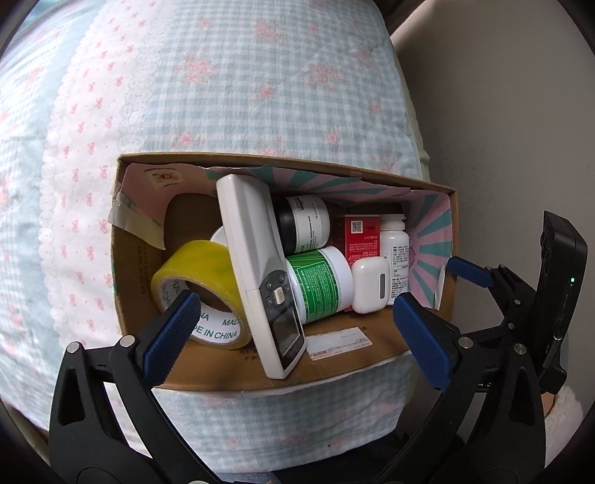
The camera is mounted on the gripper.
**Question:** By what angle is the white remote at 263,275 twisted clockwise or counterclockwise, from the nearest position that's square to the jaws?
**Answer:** 13° counterclockwise

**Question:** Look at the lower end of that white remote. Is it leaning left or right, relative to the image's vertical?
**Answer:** right

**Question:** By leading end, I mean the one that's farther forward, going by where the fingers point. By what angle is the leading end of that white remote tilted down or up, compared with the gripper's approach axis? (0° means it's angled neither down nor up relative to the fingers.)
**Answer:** 72° up

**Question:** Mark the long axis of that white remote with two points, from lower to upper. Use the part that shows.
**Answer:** 291,376 and 242,172

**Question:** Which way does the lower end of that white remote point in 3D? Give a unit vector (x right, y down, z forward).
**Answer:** x=0.22, y=0.98, z=0.01

